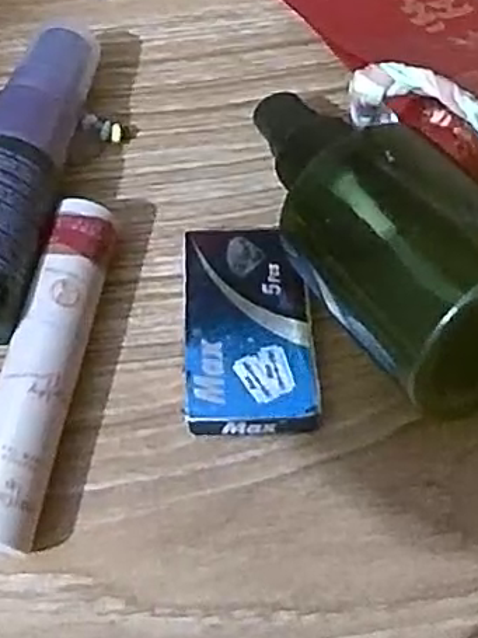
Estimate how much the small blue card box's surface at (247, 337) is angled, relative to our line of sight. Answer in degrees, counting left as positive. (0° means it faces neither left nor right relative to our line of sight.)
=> 1
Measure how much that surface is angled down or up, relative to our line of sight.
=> 24 degrees up
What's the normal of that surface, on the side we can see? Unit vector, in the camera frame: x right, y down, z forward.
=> x=-0.03, y=-0.42, z=-0.91
